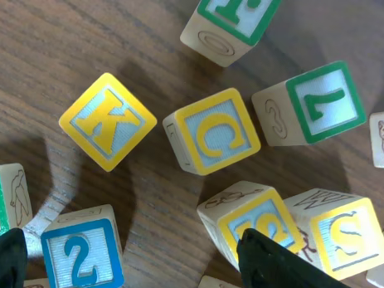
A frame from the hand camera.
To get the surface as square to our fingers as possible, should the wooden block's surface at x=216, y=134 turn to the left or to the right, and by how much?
turn it 3° left
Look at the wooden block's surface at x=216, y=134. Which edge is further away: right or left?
right
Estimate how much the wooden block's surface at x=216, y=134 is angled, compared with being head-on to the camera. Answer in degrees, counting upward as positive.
4
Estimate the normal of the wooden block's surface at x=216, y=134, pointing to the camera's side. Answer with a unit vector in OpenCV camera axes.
x=0.27, y=-0.03, z=-0.96
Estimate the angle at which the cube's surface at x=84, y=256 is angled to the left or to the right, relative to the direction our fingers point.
2° right
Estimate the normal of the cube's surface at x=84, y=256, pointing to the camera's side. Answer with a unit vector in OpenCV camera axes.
x=0.25, y=-0.03, z=-0.97
